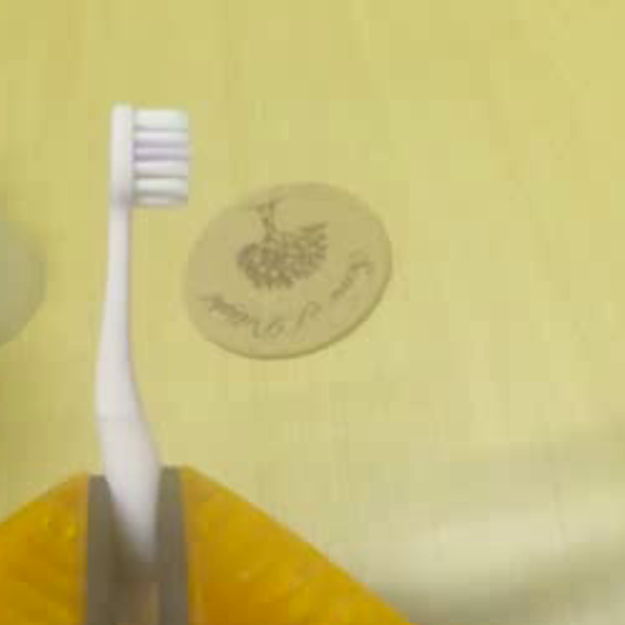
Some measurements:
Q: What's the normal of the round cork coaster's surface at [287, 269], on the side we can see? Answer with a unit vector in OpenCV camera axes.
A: (-0.19, -0.45, -0.87)
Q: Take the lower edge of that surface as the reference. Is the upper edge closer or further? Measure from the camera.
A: further
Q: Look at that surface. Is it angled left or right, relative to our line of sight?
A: left
